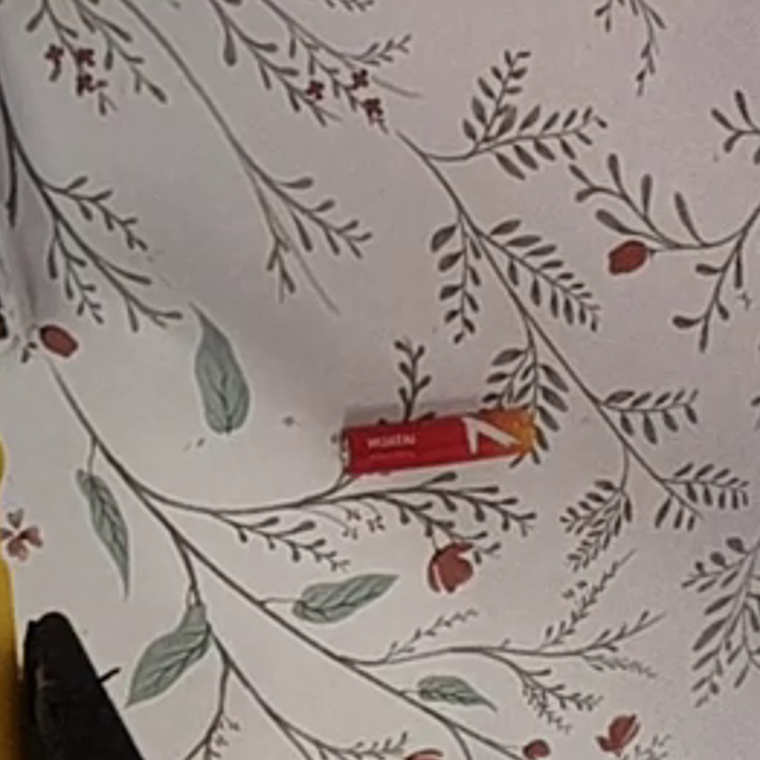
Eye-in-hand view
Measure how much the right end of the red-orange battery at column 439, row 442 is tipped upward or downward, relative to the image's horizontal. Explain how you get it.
Ends: right column 534, row 429; left column 344, row 452
Result: Upward by 7 degrees.

